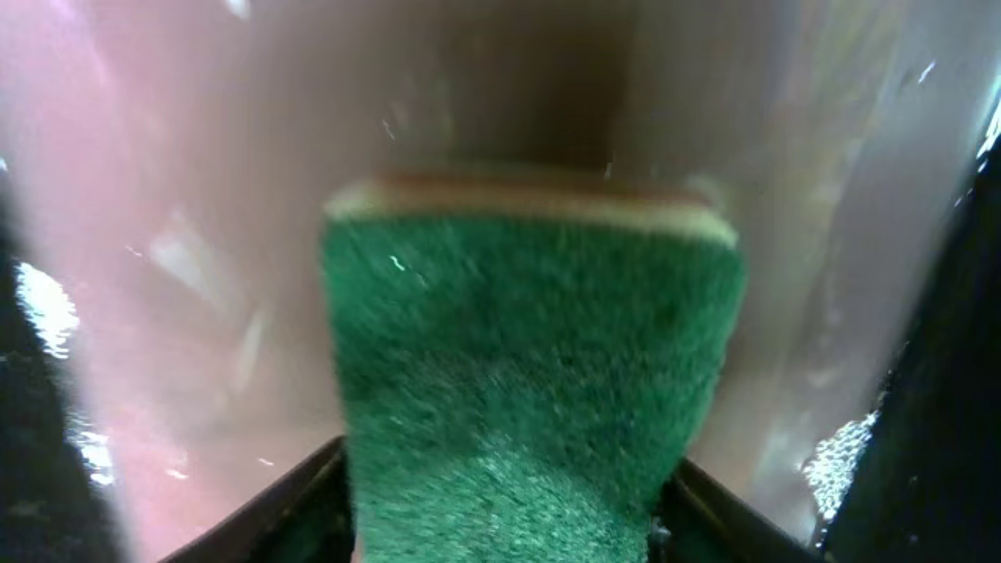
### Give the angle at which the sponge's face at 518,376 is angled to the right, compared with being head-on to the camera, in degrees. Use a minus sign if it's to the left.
-2

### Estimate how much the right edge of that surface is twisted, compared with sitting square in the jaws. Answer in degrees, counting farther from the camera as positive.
-3

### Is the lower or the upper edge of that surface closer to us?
the upper edge

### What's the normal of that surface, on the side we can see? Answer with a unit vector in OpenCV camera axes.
(-0.06, 0.38, -0.93)

